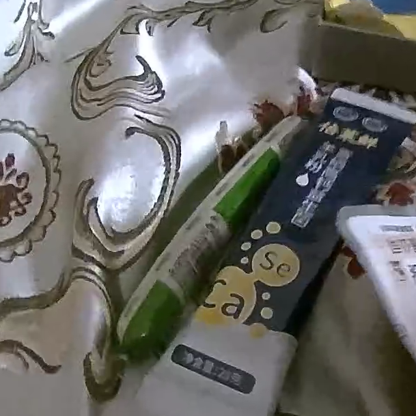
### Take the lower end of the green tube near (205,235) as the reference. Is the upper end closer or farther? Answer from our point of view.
farther

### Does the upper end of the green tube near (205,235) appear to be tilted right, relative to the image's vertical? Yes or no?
yes

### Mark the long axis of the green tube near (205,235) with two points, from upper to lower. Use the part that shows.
(301,116) and (125,366)

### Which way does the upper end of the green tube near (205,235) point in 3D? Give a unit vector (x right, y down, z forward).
(0.50, -0.61, 0.62)

